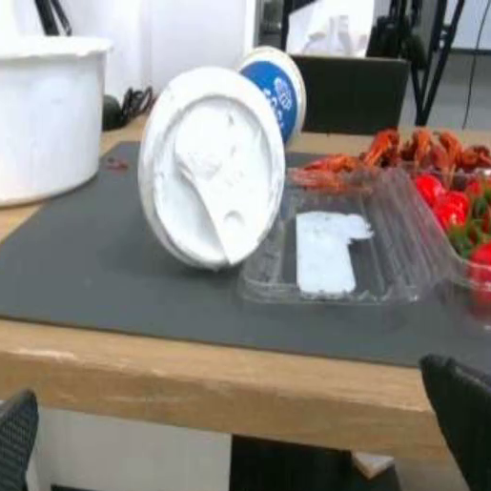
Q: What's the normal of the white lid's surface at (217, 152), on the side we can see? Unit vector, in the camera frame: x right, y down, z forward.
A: [0.20, 0.18, -0.96]
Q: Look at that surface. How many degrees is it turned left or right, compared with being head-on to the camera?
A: 8° right.
